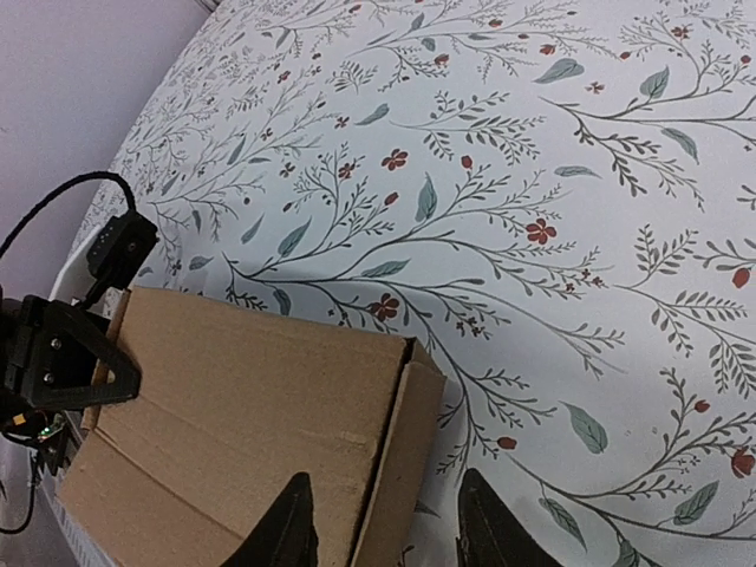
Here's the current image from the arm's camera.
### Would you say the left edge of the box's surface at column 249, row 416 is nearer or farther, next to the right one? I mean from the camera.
Farther

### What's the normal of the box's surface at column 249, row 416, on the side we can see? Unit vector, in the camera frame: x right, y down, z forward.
(-0.35, -0.38, -0.85)

